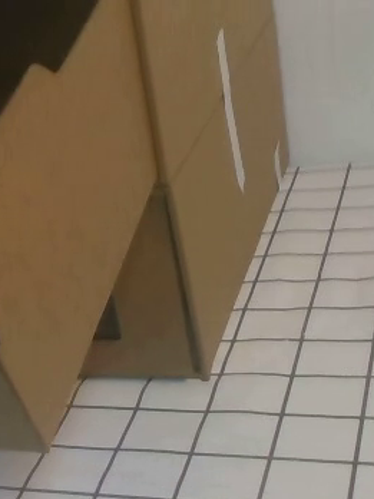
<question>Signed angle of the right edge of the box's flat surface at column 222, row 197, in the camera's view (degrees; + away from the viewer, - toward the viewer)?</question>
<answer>75</answer>
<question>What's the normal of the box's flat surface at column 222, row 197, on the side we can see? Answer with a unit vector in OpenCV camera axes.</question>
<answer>(0.96, 0.01, -0.29)</answer>
